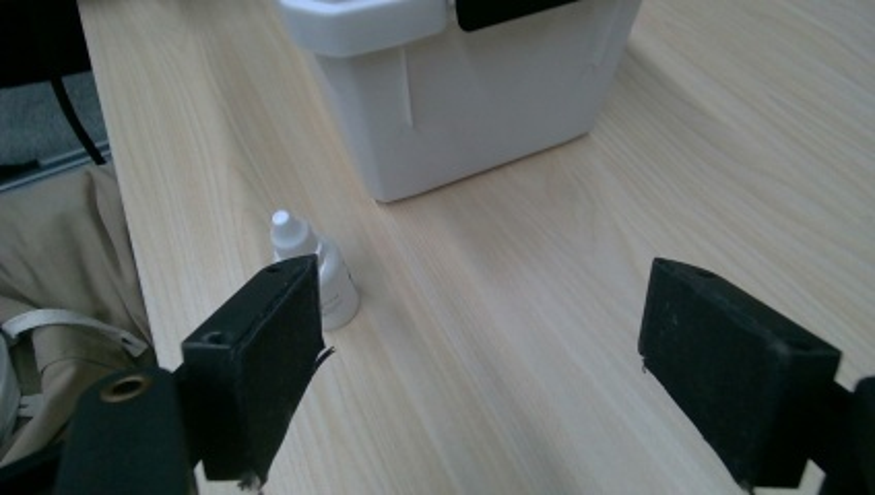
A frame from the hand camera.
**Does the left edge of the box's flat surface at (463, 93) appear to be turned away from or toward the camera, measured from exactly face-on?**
Toward the camera

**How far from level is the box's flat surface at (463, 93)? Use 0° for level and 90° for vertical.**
88 deg

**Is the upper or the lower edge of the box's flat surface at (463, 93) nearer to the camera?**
The upper edge

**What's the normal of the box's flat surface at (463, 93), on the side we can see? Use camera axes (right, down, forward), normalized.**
[0.38, 0.82, -0.43]

